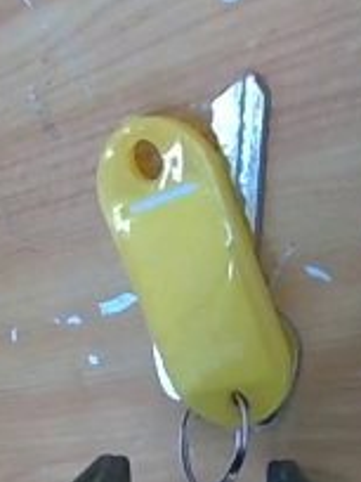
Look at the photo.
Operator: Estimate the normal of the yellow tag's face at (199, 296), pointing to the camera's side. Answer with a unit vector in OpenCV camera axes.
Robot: (-0.54, 0.25, -0.80)
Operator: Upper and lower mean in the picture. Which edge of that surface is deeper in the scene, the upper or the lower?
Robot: the lower edge
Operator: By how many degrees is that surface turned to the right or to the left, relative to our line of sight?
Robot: to the left by 34°
